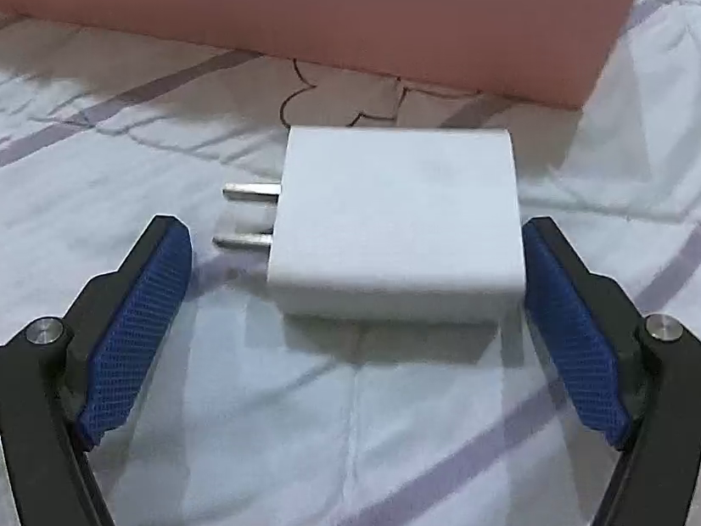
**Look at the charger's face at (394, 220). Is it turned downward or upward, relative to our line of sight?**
Up

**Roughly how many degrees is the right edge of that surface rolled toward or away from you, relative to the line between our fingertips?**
1 degree toward

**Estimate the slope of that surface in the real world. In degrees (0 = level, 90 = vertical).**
1 degree

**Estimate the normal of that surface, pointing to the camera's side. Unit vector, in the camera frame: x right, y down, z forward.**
(-0.02, -0.36, -0.93)

